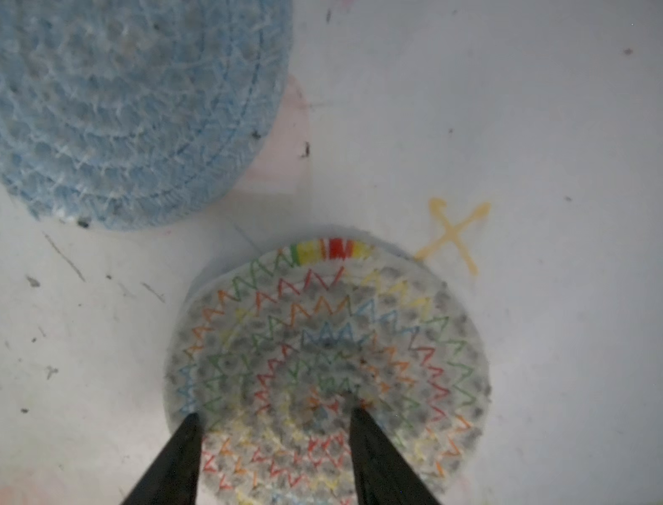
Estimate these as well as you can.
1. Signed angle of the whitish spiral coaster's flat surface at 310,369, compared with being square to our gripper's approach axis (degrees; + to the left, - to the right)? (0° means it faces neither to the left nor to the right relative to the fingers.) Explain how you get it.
Normal (right, down, forward): x=0.17, y=0.14, z=-0.98
Fingers: x=-0.19, y=-0.42, z=0.89
Result: 2
